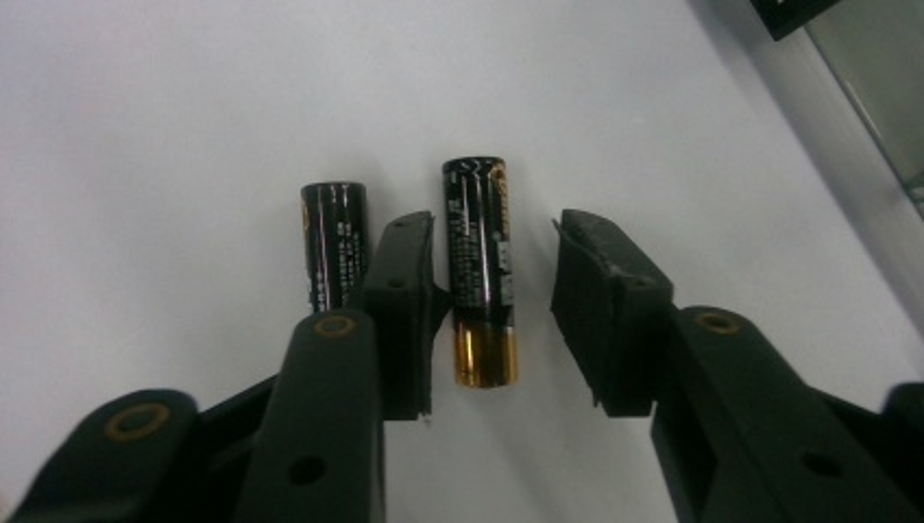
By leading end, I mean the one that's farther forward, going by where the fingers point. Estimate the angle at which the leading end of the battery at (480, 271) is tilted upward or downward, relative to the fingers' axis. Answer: upward by 74°
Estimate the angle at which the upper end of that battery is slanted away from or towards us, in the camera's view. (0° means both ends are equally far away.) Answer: towards us by 4°
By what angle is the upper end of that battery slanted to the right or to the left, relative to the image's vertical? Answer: to the left by 3°
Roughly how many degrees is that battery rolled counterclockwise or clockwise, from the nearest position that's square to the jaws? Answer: counterclockwise by 4°
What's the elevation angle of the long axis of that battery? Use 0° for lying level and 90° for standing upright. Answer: 0°
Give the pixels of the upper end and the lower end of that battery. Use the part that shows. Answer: (474, 157) and (486, 387)
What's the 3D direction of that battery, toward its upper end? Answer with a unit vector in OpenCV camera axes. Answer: (-0.05, -1.00, -0.04)
